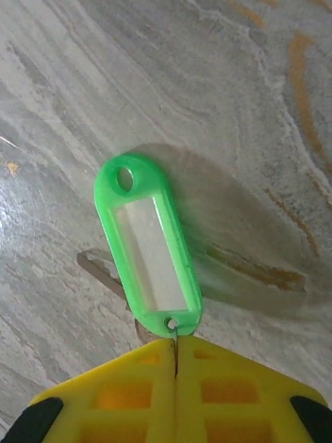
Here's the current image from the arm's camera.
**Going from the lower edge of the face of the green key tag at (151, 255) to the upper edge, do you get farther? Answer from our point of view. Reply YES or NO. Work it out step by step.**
Normal (right, down, forward): x=-0.40, y=0.30, z=-0.87
Result: NO

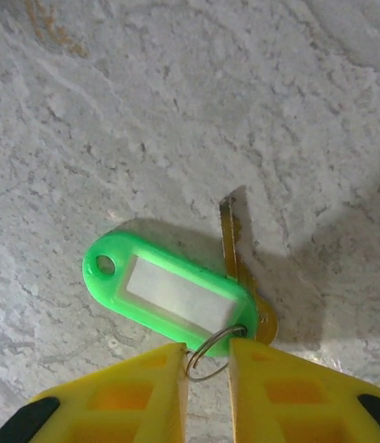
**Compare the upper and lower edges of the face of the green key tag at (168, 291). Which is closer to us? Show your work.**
Normal (right, down, forward): x=-0.22, y=0.24, z=-0.95
Result: Upper.

